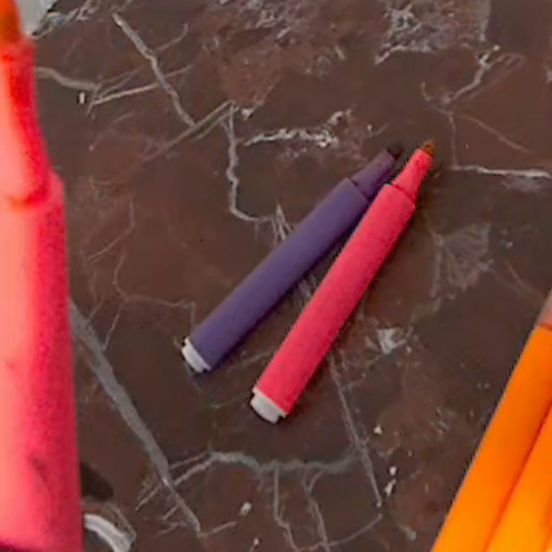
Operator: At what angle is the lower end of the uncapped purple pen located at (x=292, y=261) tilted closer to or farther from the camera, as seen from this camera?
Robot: farther by 2°
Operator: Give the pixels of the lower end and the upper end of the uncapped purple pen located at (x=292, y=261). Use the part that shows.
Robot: (x=189, y=366) and (x=394, y=157)
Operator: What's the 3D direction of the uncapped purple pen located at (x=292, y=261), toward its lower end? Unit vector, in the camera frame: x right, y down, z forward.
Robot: (-0.73, 0.68, 0.06)
